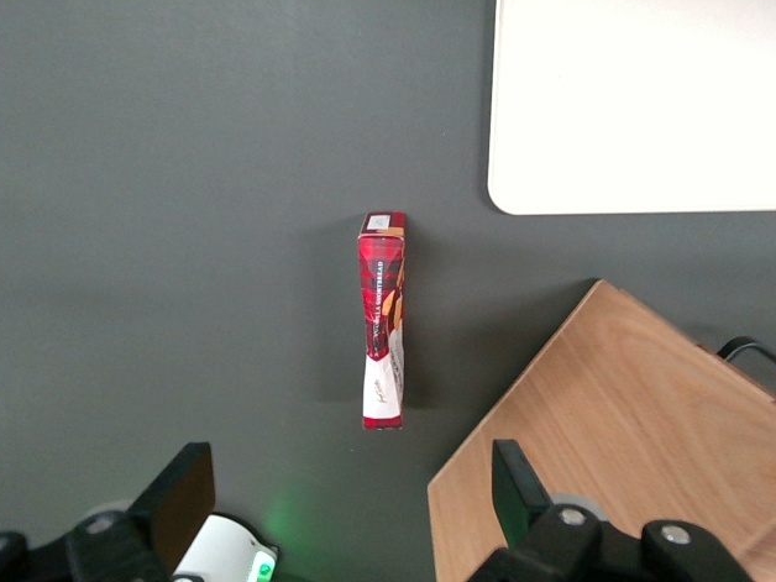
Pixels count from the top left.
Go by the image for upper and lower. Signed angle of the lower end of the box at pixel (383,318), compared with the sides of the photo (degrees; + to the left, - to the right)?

-1

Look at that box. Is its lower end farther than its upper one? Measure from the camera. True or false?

True

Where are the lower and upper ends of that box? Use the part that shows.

(385,428) and (380,211)

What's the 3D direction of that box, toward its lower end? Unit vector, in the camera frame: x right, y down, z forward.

[0.02, 0.92, 0.38]

